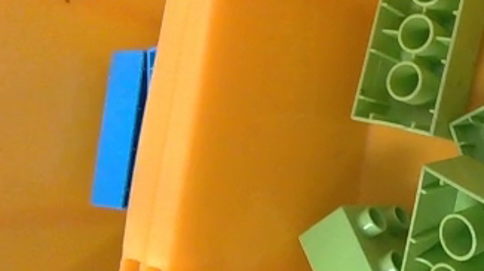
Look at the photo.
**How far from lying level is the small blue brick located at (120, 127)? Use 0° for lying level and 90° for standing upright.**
0°

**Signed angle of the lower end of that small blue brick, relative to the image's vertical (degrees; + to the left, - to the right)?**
9

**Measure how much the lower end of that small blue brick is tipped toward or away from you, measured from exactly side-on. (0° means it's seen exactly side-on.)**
toward me by 2°

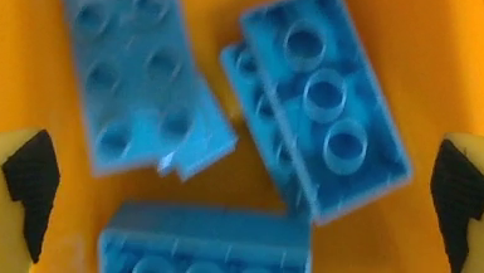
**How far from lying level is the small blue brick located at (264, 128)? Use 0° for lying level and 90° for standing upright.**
0°

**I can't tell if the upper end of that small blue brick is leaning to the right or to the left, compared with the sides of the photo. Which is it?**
to the left

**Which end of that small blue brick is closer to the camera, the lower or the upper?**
the upper end

